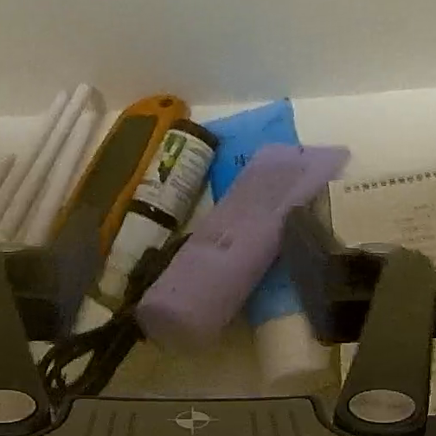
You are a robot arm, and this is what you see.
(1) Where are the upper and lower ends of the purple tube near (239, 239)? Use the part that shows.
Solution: (315, 127) and (161, 347)
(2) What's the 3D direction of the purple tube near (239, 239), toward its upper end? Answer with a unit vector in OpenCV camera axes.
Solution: x=0.52, y=-0.71, z=0.47
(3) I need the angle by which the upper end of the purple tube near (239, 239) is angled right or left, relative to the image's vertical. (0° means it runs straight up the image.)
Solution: 35° right
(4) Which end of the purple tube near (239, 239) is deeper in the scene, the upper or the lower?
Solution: upper
